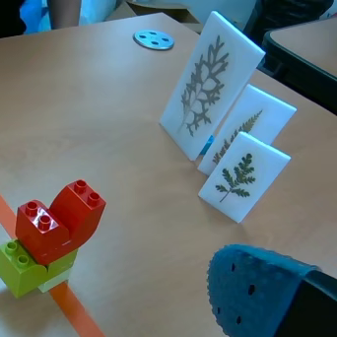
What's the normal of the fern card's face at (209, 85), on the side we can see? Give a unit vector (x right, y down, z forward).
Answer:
(-0.75, 0.02, -0.66)
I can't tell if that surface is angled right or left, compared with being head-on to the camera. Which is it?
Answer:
Left
